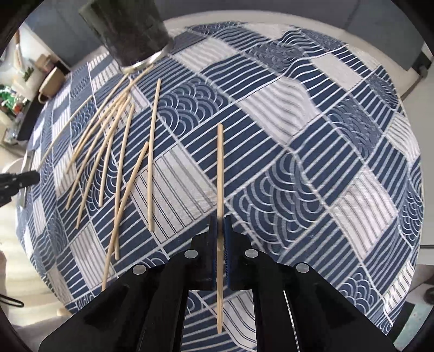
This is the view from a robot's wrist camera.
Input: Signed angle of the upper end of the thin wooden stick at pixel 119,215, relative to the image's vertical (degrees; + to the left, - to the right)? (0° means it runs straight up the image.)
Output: -17
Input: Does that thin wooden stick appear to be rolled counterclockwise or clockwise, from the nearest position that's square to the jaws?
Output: CW.
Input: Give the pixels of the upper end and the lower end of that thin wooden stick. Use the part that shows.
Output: 148,141 and 103,291
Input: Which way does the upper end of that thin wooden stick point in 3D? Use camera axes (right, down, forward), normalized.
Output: (0.35, -0.92, 0.17)
